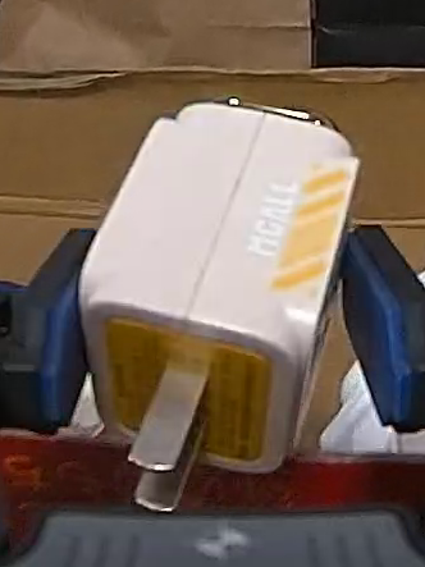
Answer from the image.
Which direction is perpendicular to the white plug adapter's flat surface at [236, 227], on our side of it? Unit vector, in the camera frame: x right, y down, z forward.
(0.02, -0.58, -0.82)
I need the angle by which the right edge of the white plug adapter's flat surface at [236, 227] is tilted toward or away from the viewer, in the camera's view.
2° away
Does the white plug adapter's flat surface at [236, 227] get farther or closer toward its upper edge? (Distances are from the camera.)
farther
